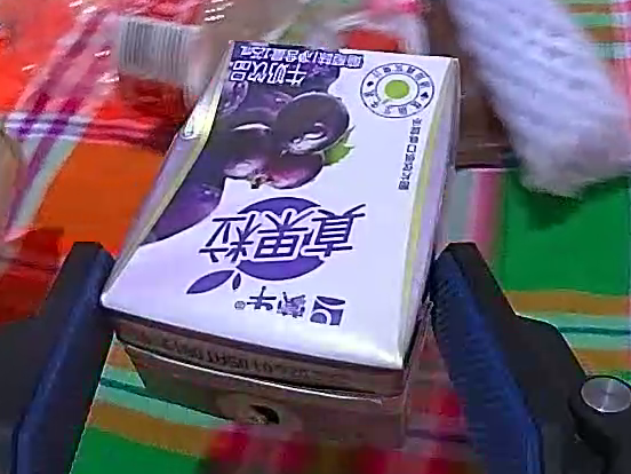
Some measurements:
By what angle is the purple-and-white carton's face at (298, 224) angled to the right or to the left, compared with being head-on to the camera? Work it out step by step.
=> Normal (right, down, forward): x=-0.09, y=-0.61, z=-0.79
Result: To the left by 8°
